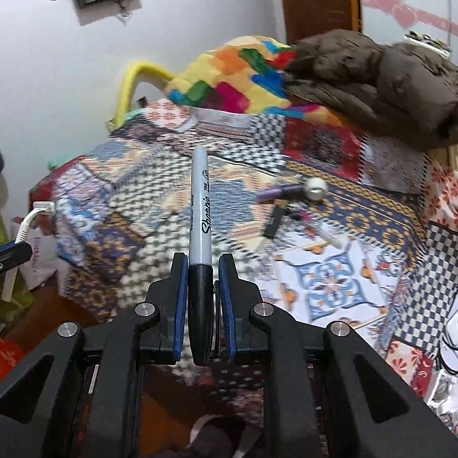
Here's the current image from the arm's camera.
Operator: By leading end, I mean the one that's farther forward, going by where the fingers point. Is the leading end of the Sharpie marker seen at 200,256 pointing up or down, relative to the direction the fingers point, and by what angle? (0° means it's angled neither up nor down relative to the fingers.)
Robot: Up by 35 degrees.
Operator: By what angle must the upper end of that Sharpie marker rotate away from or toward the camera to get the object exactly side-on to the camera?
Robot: Turn it toward the camera by 34 degrees.
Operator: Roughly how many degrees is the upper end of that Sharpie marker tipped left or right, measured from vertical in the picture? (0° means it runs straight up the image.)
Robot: 0 degrees.
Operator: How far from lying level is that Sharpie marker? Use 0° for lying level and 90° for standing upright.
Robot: 5 degrees.
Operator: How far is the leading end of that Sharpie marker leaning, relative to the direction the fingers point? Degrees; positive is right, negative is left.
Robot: 0
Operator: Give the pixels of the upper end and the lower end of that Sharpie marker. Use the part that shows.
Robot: 200,145 and 201,365
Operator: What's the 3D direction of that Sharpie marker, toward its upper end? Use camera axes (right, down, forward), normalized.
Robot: x=-0.07, y=-0.83, z=0.55
